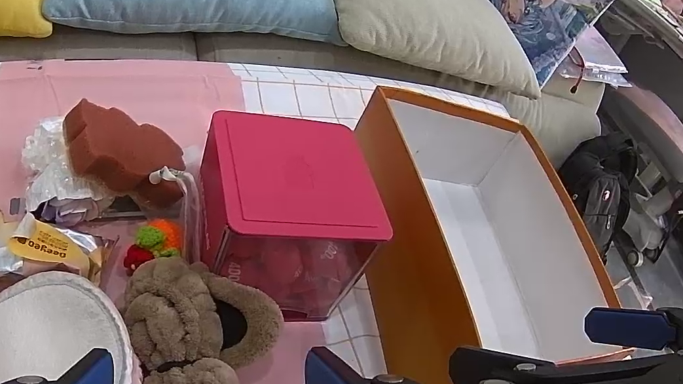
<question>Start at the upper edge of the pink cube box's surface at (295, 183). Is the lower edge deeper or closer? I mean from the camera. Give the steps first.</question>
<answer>Normal (right, down, forward): (0.39, -0.65, -0.66)
Result: closer</answer>
